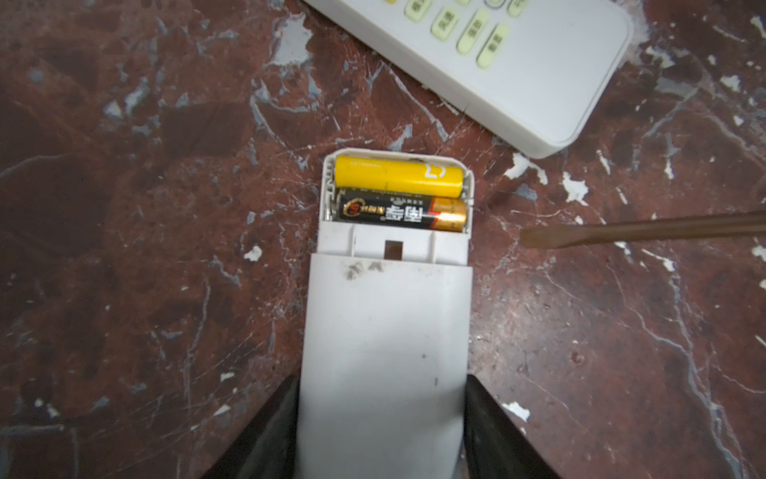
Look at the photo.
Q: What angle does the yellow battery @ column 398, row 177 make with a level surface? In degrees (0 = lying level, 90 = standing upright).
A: 1 degree.
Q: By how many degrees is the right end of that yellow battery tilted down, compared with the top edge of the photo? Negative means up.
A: 7
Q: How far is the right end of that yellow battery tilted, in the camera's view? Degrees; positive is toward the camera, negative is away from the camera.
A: -3
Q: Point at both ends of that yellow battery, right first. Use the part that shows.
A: column 462, row 184 and column 334, row 170
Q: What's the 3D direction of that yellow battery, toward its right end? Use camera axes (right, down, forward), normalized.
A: (0.99, 0.10, 0.02)
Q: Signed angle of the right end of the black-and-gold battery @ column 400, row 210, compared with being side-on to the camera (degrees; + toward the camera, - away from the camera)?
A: -4
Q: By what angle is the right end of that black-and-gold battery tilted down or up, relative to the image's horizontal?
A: 8 degrees down.
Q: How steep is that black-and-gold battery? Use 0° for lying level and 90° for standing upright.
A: 2 degrees.
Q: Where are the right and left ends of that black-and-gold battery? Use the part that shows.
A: column 466, row 219 and column 336, row 202
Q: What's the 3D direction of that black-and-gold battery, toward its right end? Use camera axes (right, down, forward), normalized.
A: (0.99, 0.12, 0.02)
